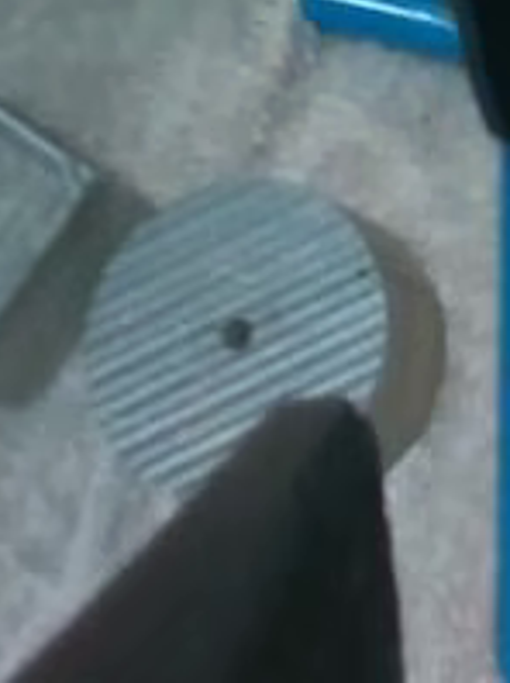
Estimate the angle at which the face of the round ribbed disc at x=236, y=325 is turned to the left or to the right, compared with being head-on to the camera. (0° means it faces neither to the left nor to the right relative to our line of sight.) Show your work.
Normal (right, down, forward): x=-0.39, y=-0.13, z=-0.91
Result: left by 24 deg
